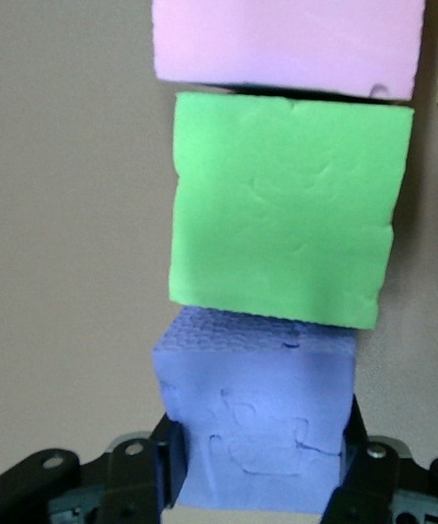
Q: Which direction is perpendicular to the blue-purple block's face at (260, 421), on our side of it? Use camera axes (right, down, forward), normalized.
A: [-0.22, 0.29, -0.93]
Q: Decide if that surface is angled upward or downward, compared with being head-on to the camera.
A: downward
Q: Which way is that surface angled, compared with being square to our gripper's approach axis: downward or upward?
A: downward
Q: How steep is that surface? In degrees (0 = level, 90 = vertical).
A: 5°
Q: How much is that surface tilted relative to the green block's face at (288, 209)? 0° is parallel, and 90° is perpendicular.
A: 3°
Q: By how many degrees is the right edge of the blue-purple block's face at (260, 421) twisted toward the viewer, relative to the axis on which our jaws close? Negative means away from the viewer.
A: 4
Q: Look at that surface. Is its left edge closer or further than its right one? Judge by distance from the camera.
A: further
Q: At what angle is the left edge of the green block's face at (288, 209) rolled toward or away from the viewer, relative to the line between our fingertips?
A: away from the viewer by 6°
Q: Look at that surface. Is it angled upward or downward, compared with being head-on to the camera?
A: downward
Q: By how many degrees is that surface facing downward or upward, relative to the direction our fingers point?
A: downward by 13°
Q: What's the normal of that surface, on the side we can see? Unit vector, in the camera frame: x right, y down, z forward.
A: [-0.27, 0.30, -0.92]
